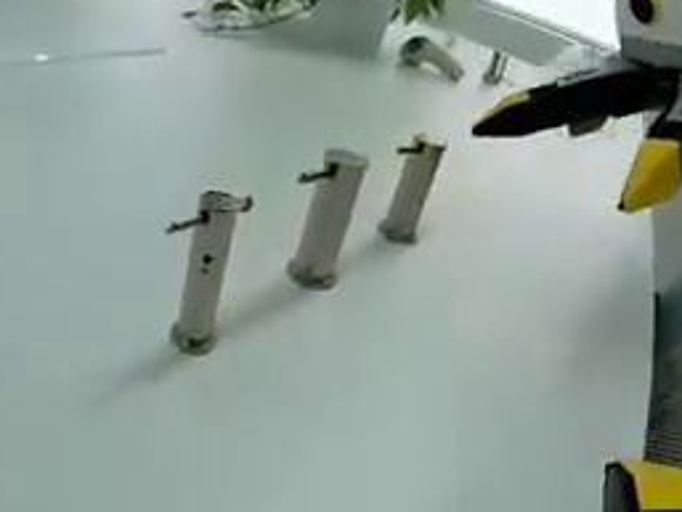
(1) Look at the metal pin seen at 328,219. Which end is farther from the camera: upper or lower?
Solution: lower
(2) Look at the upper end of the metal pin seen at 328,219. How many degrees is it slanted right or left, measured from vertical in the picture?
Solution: 16 degrees right
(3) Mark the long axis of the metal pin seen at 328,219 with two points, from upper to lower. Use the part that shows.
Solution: 348,151 and 308,287
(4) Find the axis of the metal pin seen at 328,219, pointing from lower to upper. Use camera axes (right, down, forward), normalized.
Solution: [0.27, -0.83, -0.49]
